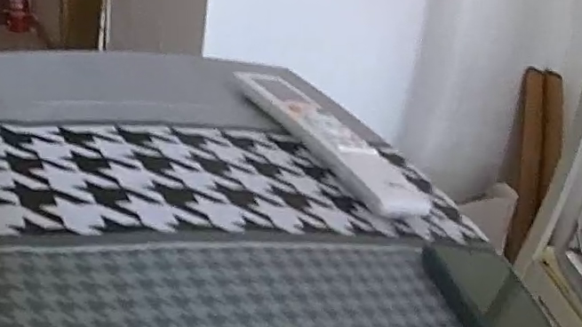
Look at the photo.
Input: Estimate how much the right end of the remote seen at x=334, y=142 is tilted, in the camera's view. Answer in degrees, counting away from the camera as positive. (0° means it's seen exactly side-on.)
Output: -46
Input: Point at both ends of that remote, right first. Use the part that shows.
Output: x=419, y=225 and x=239, y=68
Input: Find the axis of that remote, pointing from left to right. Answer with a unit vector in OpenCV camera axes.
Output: (0.51, 0.48, -0.72)
